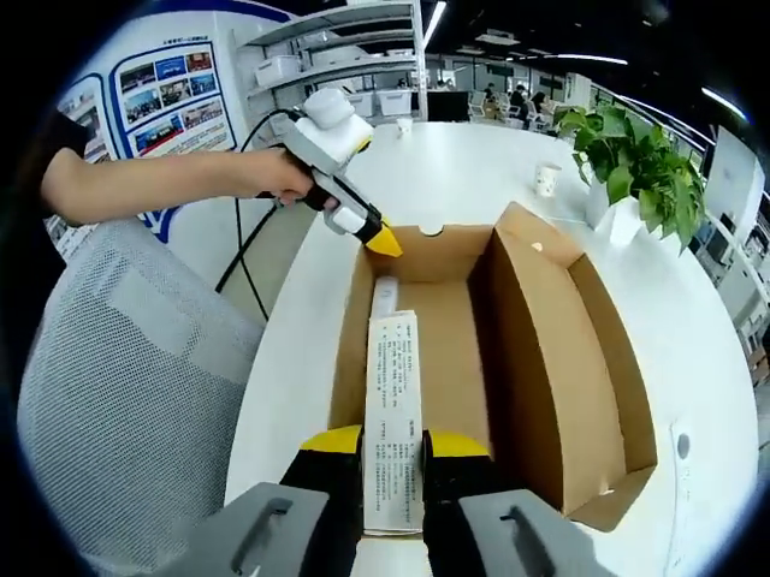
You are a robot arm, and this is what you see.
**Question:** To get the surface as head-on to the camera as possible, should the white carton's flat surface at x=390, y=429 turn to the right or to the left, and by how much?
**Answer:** turn it right by 8°

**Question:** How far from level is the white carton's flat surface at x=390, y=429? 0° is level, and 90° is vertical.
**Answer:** 4°

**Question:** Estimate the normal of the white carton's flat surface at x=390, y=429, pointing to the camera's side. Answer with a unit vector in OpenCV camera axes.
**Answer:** (-0.15, -0.64, -0.76)

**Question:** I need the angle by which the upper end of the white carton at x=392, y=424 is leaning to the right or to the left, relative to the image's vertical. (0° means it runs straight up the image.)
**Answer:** right by 2°

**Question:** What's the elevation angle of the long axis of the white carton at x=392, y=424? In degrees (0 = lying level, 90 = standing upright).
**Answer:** 4°

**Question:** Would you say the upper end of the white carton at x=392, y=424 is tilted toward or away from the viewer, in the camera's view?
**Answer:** away

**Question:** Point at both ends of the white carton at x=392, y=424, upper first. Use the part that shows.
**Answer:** x=396, y=311 and x=389, y=535

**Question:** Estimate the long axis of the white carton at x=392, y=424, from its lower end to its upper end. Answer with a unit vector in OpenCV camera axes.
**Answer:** (0.05, -0.77, 0.64)

